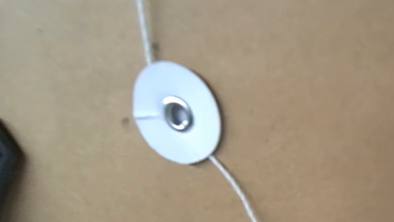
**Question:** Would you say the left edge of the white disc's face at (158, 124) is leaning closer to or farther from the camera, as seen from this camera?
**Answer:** farther

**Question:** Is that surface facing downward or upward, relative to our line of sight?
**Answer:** down

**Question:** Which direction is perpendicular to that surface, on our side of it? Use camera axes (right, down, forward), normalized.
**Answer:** x=-0.48, y=0.30, z=-0.83

